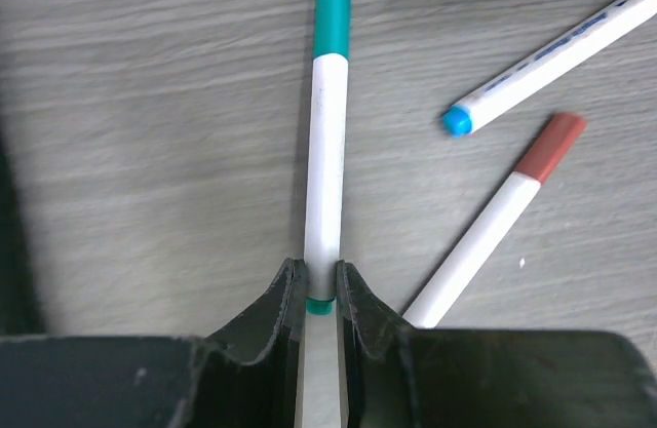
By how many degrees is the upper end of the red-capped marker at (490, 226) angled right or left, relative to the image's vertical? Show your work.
Ends: upper (575, 113); lower (414, 326)
Result: right by 37°
